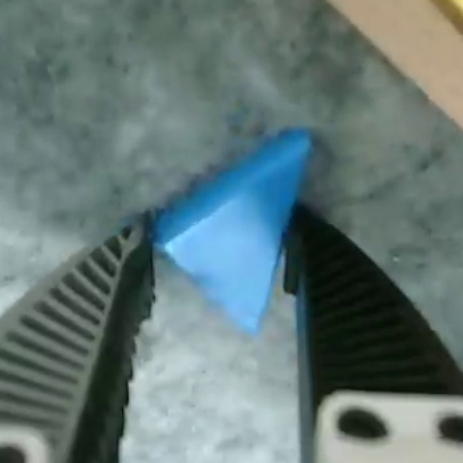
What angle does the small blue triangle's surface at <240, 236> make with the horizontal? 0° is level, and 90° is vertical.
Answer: 3 degrees.
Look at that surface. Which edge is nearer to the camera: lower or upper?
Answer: Upper.
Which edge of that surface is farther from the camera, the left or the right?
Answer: Right.
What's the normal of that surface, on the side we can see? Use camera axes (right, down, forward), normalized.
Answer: [0.17, 0.62, -0.76]
